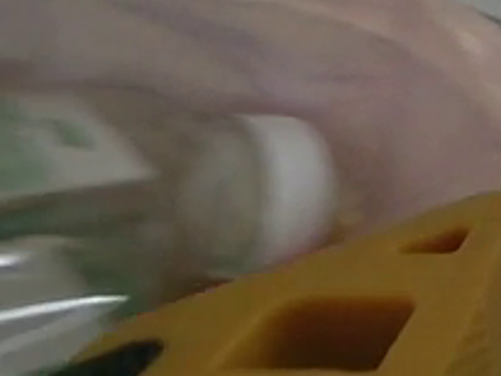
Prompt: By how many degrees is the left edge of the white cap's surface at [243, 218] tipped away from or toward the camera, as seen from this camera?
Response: 24 deg away.

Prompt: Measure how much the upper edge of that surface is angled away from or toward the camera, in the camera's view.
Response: 0 deg.

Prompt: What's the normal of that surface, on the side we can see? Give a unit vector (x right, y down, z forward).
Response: (-0.41, -0.03, -0.91)

